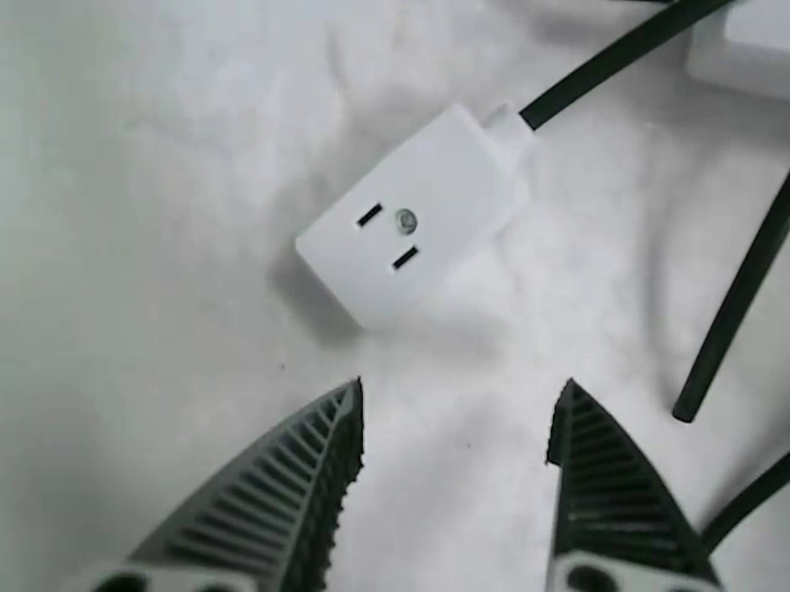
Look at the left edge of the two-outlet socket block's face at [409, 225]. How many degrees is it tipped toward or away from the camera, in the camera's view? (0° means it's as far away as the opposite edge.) away by 5 degrees
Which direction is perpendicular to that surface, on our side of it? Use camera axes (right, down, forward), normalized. x=-0.11, y=0.19, z=-0.98
